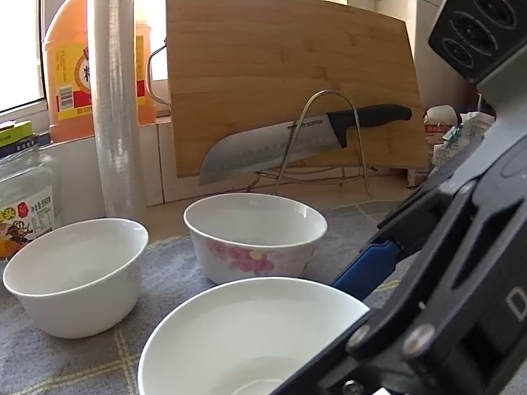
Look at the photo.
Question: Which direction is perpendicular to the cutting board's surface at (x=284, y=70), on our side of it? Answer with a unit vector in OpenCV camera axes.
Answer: [0.33, -0.07, -0.94]

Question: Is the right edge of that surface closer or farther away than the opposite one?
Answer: Farther away.

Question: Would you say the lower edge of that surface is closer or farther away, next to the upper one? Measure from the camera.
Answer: Closer.

